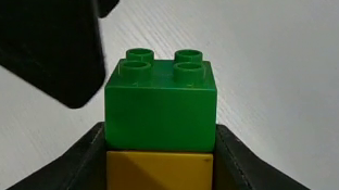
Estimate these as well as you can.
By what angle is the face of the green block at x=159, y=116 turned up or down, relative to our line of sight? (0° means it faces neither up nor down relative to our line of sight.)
down by 21 degrees
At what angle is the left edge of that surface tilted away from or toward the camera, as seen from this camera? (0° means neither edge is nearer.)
away from the camera by 2 degrees
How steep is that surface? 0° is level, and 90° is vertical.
41 degrees
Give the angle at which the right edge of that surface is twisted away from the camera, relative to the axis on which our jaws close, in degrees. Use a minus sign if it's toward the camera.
-1
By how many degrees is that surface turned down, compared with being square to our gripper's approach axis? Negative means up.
-34
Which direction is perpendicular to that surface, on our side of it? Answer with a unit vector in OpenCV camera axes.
(-0.01, 0.32, -0.95)
